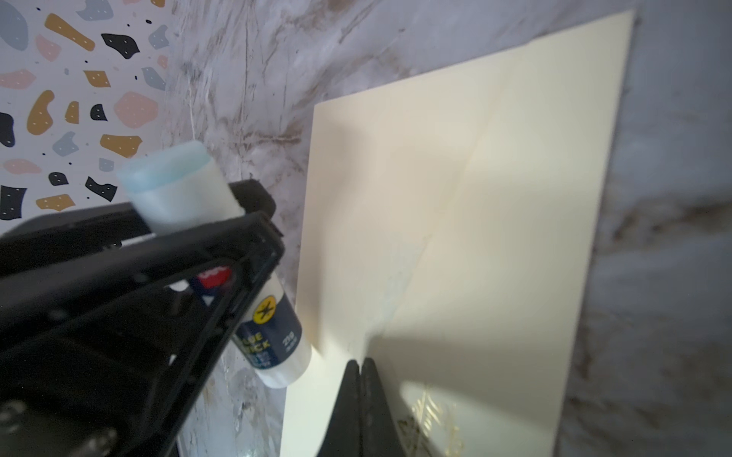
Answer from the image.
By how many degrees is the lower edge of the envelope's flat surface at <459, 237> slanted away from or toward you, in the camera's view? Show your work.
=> Normal (right, down, forward): x=-0.67, y=-0.02, z=-0.74
Result: 0 degrees.
